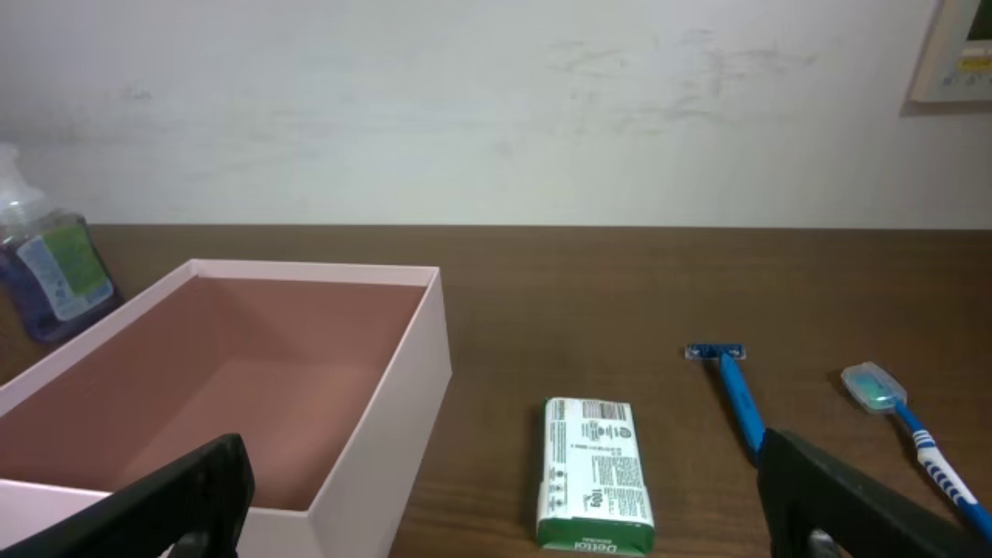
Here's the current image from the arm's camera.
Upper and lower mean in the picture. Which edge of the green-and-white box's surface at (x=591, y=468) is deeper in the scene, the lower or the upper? Upper
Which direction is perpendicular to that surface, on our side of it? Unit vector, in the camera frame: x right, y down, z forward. x=-0.03, y=-0.88, z=-0.48
